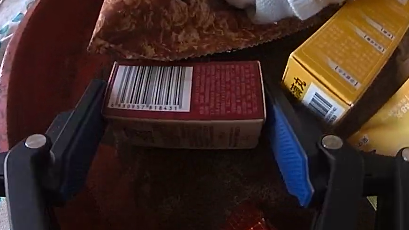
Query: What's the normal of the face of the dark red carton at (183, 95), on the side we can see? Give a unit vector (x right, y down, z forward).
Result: [-0.02, -0.41, -0.91]
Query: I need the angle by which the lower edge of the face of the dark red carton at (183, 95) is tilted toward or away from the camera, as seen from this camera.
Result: Toward by 28°.
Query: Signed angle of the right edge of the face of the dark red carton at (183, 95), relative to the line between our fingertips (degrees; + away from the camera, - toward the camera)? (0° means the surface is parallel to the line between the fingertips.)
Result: -5
